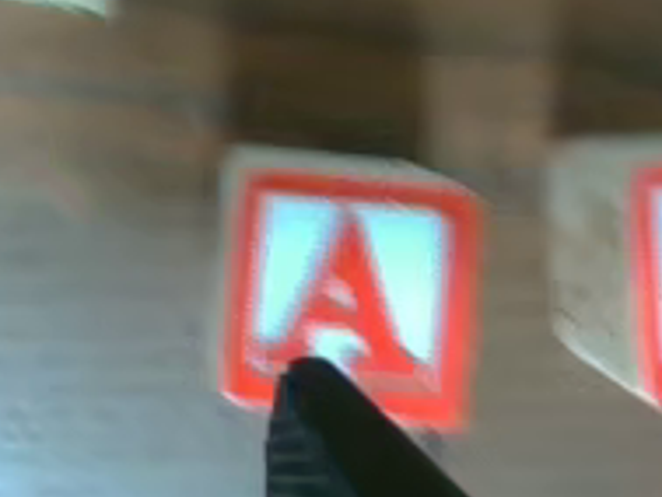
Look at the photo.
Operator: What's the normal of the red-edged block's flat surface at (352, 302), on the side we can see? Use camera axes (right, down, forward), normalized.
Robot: [0.12, 0.13, -0.98]
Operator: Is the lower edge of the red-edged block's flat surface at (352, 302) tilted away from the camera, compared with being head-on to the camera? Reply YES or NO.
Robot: YES
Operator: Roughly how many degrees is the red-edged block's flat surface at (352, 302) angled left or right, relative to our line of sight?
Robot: 8 degrees right
